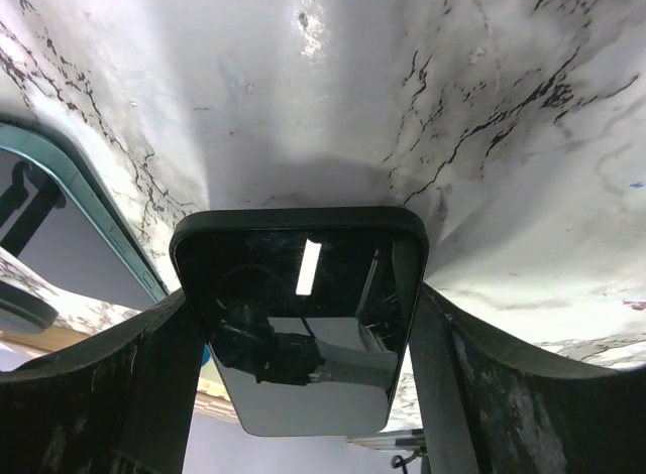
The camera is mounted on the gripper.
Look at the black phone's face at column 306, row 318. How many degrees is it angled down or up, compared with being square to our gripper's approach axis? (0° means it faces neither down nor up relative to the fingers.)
Up by 9°
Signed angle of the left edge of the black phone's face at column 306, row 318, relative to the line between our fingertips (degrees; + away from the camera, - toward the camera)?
0
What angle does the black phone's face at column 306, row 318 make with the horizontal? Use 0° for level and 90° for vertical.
21°
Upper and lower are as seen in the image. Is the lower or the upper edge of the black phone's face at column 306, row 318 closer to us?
The upper edge
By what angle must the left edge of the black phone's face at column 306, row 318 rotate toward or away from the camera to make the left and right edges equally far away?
Turn it toward the camera by 2°
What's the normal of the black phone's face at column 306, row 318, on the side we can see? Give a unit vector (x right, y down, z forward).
[0.00, 0.66, -0.75]
